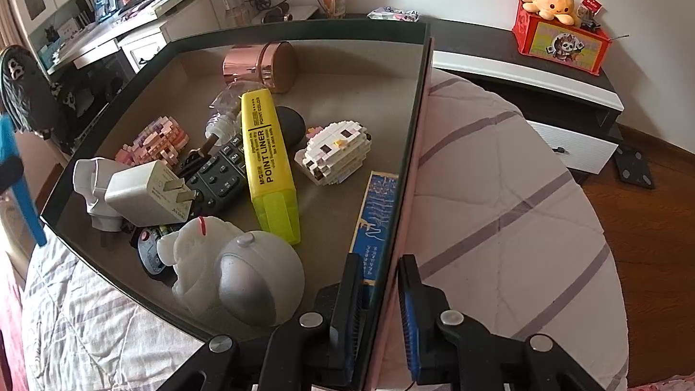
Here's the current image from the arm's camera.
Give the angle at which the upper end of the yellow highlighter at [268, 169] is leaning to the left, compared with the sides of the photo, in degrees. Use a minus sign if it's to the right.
12
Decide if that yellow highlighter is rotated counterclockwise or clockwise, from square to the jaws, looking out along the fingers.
counterclockwise
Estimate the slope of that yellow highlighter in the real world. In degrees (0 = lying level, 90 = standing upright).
17°
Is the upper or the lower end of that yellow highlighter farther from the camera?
the upper end
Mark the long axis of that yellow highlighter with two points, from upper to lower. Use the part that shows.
[254, 90] and [287, 246]
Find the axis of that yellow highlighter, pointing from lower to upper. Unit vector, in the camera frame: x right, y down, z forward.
(-0.30, -0.91, 0.28)
